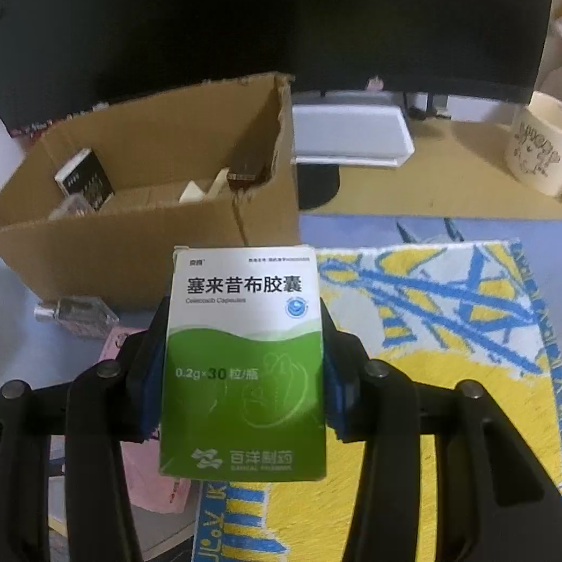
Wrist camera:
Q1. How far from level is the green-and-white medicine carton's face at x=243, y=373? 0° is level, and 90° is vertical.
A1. 13°

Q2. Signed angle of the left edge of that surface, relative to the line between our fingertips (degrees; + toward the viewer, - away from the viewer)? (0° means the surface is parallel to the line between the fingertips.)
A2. -5

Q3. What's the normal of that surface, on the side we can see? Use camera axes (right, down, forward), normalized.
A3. (0.02, -0.39, -0.92)

